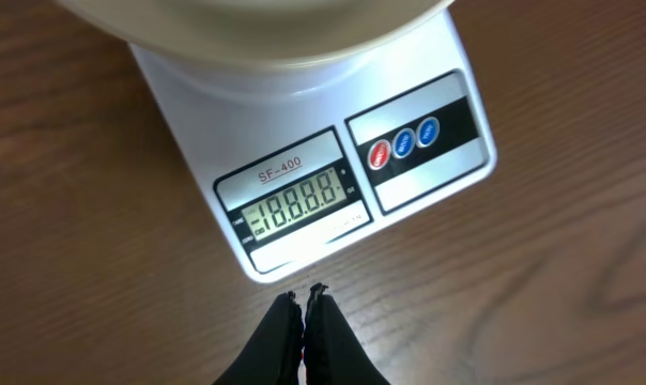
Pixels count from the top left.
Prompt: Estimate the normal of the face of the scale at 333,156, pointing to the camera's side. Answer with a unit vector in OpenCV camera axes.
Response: x=0.19, y=0.14, z=-0.97

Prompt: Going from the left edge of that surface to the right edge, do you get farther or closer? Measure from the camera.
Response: farther

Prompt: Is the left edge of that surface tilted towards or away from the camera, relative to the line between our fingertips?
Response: towards

